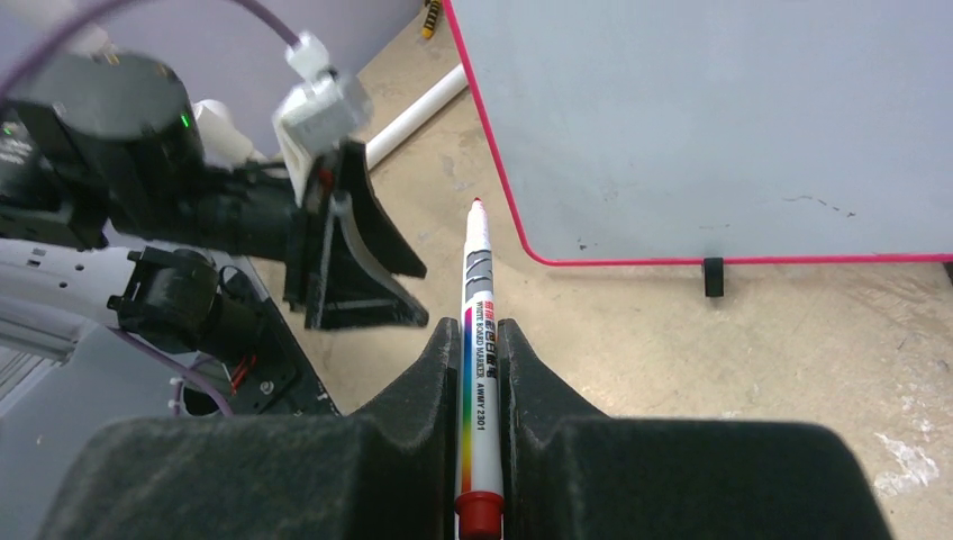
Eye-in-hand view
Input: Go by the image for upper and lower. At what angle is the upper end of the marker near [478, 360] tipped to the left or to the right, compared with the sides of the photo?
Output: 0 degrees
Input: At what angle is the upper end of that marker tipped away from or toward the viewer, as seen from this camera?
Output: away from the viewer by 55 degrees
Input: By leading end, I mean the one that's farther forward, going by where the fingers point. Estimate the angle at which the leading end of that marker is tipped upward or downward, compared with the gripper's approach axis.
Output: downward by 14 degrees
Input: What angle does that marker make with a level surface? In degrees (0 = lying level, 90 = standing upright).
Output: 26 degrees
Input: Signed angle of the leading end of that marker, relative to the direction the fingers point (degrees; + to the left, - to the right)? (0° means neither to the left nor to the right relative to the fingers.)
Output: 1
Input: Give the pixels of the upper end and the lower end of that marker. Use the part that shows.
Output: [477, 199] and [479, 539]
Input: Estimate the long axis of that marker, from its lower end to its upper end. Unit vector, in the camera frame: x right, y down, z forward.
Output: (0.00, -0.53, 0.85)
